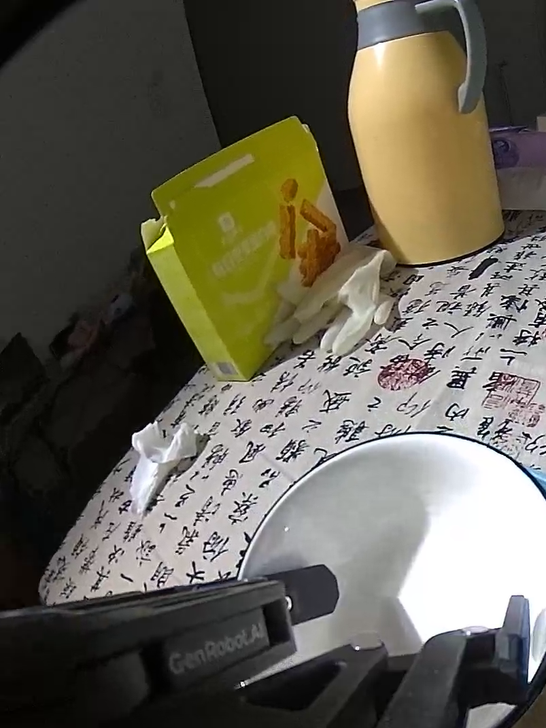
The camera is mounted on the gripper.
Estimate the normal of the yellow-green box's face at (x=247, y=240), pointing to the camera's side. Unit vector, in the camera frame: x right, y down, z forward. x=0.68, y=-0.03, z=-0.73
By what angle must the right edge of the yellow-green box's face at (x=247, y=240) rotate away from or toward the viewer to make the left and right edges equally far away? turn it 41° toward the viewer
